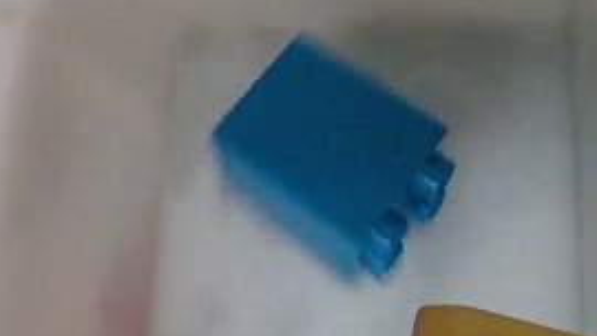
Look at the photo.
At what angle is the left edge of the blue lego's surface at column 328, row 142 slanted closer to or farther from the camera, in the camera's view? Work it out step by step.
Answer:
Normal (right, down, forward): x=-0.18, y=-0.15, z=-0.97
Result: Farther by 9°
